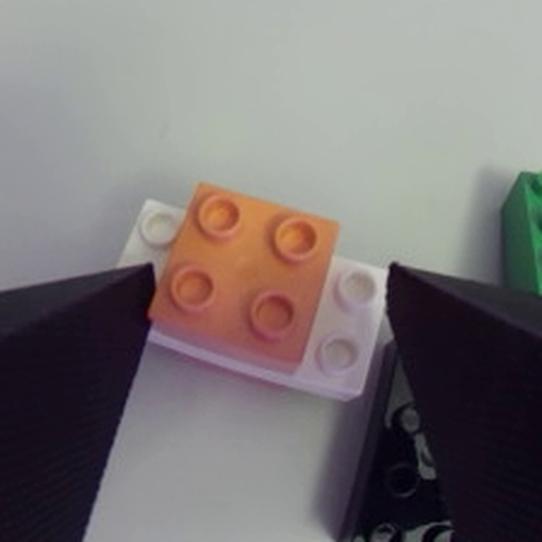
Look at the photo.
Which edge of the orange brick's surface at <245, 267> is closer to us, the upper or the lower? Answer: Lower
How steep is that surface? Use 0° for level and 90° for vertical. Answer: 2 deg
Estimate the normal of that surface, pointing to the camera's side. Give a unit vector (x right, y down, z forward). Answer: x=0.04, y=-0.29, z=-0.96
